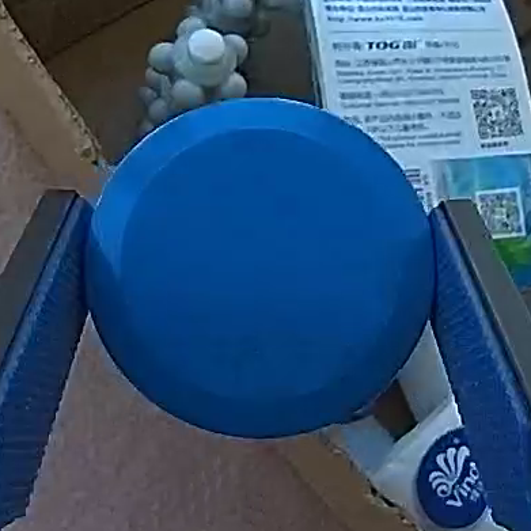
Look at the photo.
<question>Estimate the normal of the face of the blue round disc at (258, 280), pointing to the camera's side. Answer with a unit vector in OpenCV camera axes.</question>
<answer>(0.05, -0.07, -1.00)</answer>
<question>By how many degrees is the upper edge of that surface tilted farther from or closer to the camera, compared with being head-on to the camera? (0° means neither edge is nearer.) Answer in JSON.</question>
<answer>{"direction": "farther", "degrees": 3}</answer>
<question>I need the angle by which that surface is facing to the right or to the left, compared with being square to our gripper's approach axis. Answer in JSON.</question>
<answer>{"direction": "right", "degrees": 2}</answer>
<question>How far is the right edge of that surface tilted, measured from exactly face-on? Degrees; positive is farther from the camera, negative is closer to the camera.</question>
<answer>2</answer>
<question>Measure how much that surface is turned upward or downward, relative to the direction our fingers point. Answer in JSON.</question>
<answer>{"direction": "up", "degrees": 38}</answer>
